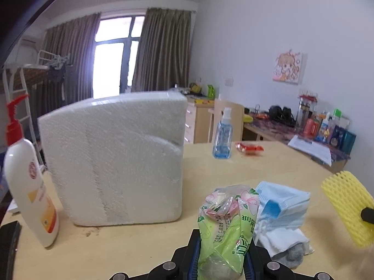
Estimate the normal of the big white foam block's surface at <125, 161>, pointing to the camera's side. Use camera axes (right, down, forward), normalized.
x=0.14, y=0.33, z=-0.93

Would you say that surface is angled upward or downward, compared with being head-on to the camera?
Down

